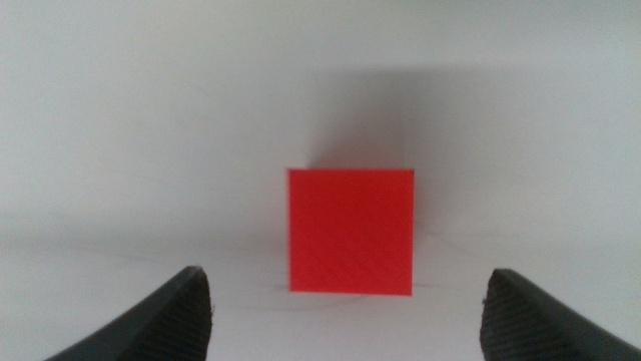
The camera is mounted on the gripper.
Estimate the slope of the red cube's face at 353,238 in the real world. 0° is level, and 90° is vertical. 4°
